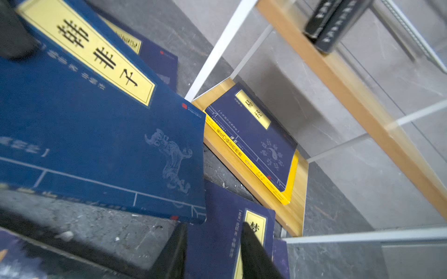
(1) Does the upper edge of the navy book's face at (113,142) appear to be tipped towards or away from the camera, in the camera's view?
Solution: Away.
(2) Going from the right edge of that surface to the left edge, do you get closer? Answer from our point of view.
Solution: Yes.
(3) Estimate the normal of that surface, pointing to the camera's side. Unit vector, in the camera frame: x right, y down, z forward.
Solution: (0.75, -0.40, -0.52)
